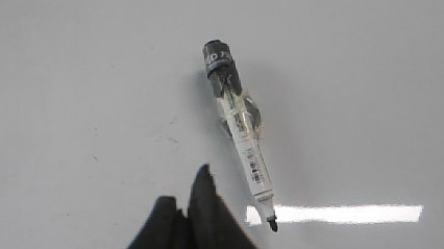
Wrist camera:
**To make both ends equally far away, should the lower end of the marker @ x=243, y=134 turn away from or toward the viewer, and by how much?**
Turn it 7 degrees away from the viewer.

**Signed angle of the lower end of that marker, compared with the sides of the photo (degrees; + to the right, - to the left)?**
18

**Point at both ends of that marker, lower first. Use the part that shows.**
x=275, y=231 and x=212, y=40

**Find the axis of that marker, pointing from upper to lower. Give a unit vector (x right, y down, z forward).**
(0.30, 0.94, -0.15)

